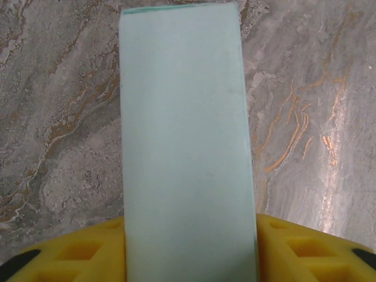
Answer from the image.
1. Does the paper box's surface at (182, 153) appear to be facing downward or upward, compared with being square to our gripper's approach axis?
Up
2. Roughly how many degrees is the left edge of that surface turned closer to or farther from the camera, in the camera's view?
5° farther
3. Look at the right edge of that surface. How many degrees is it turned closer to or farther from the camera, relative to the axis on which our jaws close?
2° closer
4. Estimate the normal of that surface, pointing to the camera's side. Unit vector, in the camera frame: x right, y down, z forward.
[-0.07, -0.07, -1.00]
